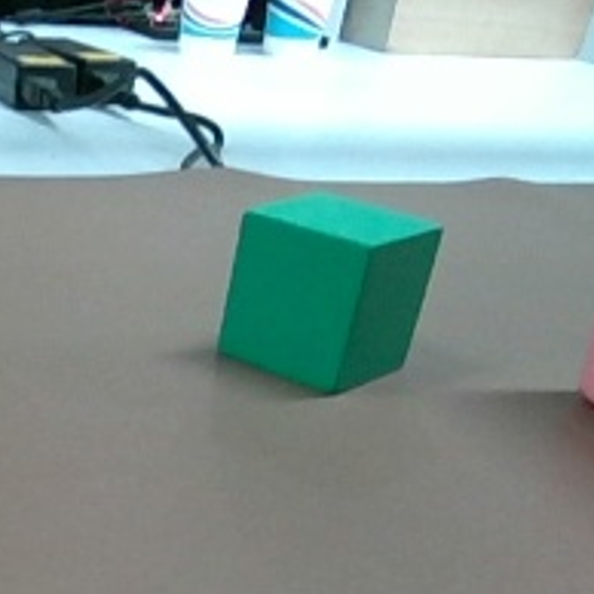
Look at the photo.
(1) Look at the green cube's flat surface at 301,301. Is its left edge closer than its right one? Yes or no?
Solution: no
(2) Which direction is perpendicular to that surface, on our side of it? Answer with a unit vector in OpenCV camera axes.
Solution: (-0.54, 0.11, -0.83)
